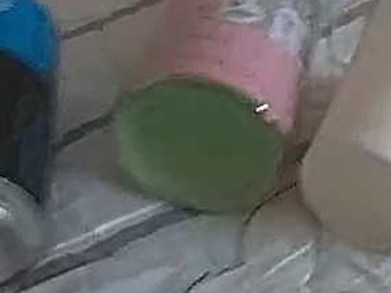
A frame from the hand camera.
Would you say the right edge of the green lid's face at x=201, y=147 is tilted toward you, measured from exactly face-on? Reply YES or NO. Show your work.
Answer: Normal (right, down, forward): [-0.20, 0.64, -0.74]
Result: YES
